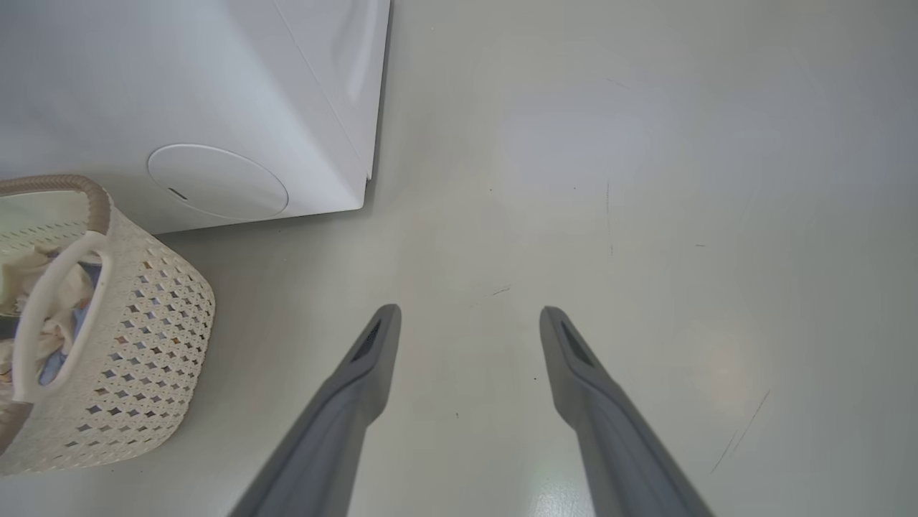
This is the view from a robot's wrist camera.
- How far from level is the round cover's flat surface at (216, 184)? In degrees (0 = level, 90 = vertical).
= 89 deg
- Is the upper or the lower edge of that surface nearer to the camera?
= Upper
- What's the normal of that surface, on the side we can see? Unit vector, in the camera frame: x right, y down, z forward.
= [0.03, 0.91, -0.42]
